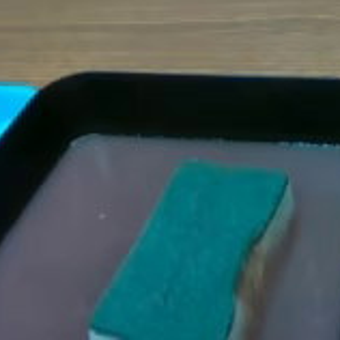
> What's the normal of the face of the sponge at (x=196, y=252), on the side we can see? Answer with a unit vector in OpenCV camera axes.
x=-0.19, y=-0.74, z=-0.65
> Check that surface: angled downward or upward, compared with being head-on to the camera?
upward
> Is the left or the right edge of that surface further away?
the left edge
